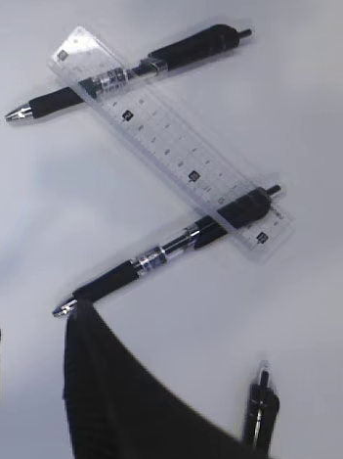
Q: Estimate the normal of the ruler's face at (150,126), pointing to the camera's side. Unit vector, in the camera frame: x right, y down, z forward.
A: x=0.22, y=0.02, z=-0.98
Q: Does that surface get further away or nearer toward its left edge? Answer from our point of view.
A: Nearer.
